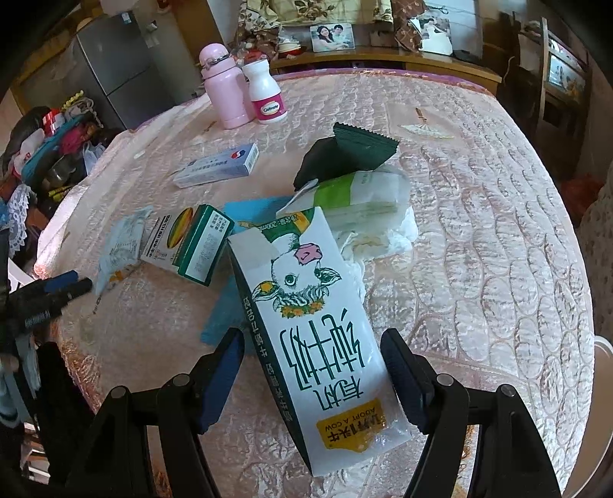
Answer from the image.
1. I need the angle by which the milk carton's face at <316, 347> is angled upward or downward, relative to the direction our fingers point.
32° up.
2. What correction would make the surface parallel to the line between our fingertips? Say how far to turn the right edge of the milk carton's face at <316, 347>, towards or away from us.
0°.
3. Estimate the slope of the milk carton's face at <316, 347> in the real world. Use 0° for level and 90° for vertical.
17°.
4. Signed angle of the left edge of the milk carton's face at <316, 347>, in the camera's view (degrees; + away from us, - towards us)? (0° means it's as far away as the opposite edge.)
-2
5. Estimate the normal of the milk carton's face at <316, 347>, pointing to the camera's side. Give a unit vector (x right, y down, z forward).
(0.00, -0.39, -0.92)
